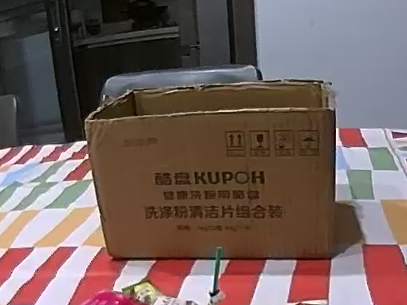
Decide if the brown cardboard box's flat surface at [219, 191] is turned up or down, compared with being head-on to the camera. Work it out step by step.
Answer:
Normal (right, down, forward): (-0.20, 0.34, -0.92)
Result: Down
